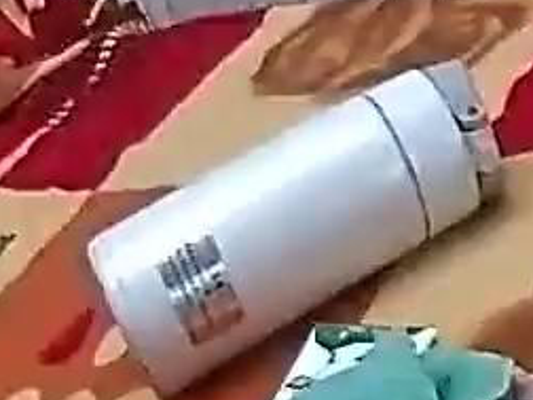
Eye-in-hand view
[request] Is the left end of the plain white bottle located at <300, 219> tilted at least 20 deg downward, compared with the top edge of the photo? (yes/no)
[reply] Yes
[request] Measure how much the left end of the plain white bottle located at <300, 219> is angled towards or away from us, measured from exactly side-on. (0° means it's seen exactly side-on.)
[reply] Towards by 8 deg
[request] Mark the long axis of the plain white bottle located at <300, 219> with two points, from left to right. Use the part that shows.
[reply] <118, 330> and <489, 115>
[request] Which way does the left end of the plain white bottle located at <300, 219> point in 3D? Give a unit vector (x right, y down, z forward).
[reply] (-0.88, 0.45, -0.12)
